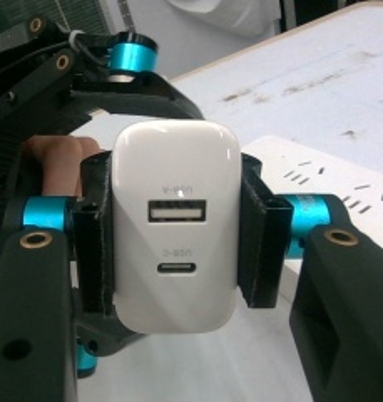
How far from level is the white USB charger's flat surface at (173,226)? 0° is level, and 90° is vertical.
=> 65 degrees
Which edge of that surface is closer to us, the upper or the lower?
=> Upper
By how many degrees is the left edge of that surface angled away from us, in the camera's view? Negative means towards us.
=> -4
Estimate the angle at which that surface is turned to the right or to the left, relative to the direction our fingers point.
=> Left by 2 degrees
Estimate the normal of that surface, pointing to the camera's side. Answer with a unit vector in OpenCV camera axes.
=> (0.11, 0.14, -0.98)
